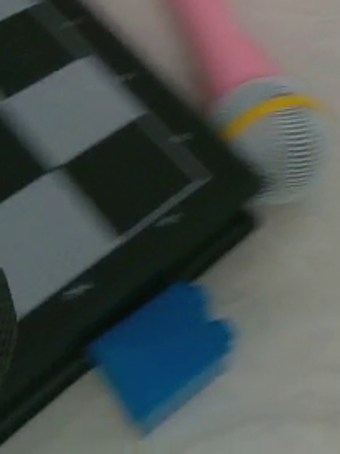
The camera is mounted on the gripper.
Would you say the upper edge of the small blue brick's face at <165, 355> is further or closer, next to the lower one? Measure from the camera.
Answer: further
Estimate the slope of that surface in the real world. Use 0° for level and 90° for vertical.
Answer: 2 degrees
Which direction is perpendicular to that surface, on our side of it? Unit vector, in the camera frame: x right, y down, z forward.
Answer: [-0.01, -0.40, -0.92]
